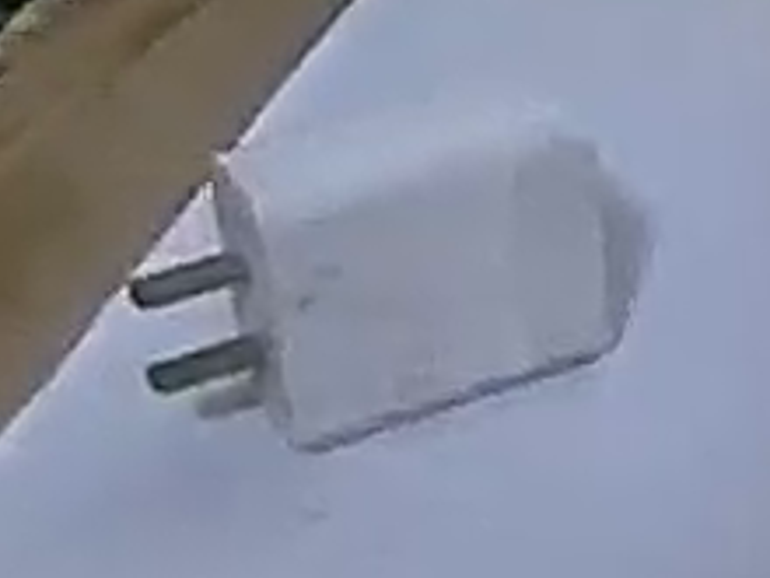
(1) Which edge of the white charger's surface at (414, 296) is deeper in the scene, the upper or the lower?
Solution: The lower edge.
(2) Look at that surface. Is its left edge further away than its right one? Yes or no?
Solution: No.
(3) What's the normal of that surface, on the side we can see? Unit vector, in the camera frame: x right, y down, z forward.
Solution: (0.34, 0.40, -0.85)
